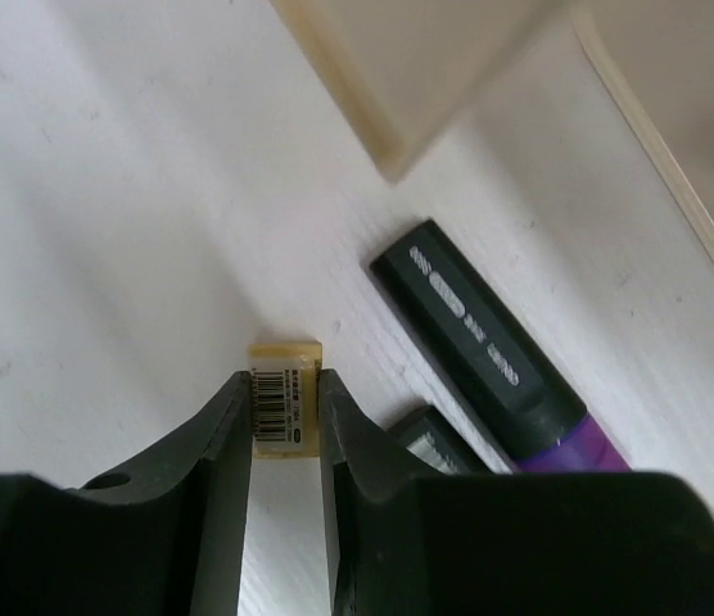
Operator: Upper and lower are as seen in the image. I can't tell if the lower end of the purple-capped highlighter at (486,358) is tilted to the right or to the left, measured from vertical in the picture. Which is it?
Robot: To the right
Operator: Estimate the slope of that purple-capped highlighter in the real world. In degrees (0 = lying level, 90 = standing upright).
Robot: 4°
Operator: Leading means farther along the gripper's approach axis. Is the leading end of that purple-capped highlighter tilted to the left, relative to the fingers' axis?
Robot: Yes
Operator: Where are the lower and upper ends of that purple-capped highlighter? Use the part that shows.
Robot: (595,490) and (393,245)
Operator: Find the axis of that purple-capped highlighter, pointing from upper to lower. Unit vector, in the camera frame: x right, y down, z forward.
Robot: x=0.63, y=0.77, z=0.02
